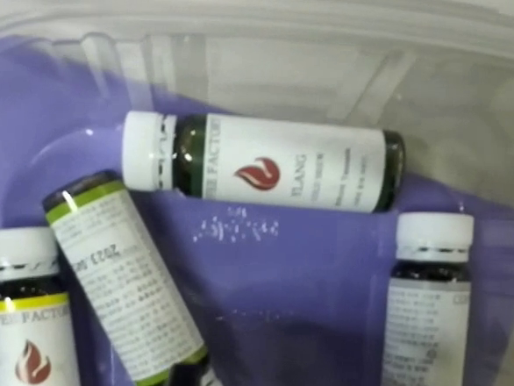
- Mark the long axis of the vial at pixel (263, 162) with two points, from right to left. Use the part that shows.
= (403, 176) and (122, 148)
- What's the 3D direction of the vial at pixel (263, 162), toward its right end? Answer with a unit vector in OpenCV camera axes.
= (1.00, 0.09, 0.01)
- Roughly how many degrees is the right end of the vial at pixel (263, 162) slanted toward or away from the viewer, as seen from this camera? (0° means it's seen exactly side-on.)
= away from the viewer by 1 degree
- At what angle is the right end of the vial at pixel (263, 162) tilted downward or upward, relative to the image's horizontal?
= downward by 6 degrees
